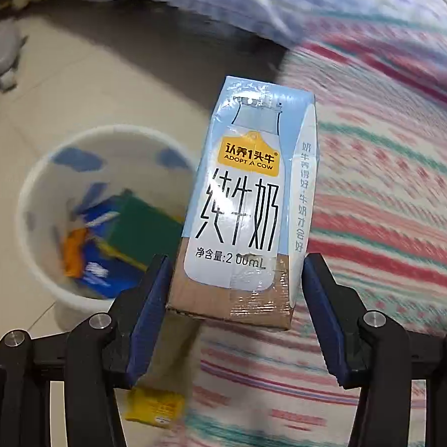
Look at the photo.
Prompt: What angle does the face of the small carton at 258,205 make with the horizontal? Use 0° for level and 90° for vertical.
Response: 12 deg.

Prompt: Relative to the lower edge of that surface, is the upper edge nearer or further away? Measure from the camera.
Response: Further away.

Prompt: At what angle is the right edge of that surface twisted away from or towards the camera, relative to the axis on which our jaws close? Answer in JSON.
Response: {"direction": "away", "degrees": 6}

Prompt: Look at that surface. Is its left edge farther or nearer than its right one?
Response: Nearer.

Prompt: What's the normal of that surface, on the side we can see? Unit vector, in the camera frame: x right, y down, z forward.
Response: (0.07, -0.25, -0.97)

